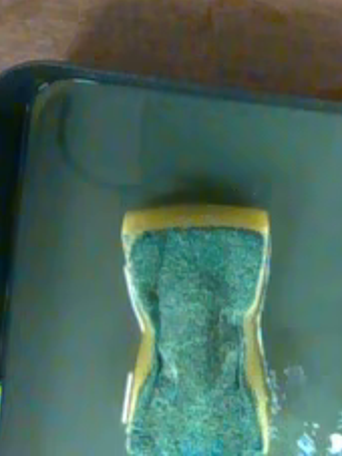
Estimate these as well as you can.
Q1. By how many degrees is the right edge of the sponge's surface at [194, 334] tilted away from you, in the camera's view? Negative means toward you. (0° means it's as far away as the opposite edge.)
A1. -1

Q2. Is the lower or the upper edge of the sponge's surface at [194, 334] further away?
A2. lower

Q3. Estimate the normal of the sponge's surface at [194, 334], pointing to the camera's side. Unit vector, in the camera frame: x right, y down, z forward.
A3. (-0.05, 0.29, -0.95)

